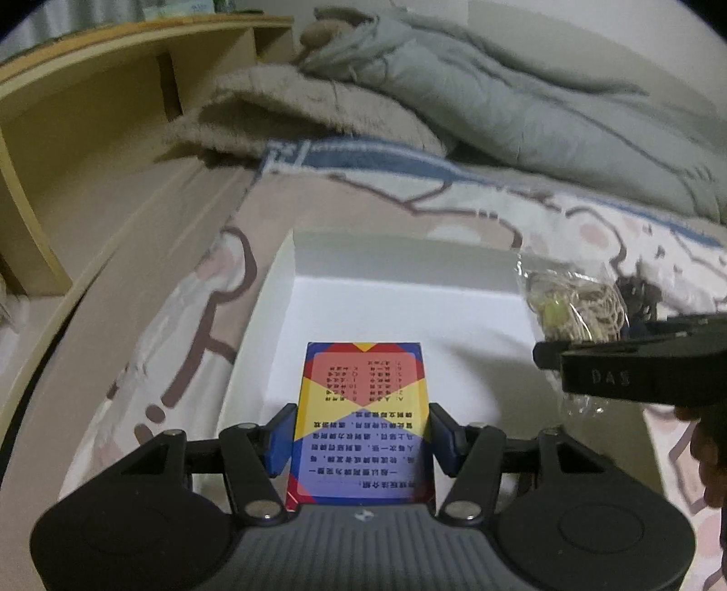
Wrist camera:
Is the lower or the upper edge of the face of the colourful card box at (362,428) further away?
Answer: upper
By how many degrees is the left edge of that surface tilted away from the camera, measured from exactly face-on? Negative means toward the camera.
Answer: 2
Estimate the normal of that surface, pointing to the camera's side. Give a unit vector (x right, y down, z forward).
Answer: [-0.03, -0.72, -0.69]
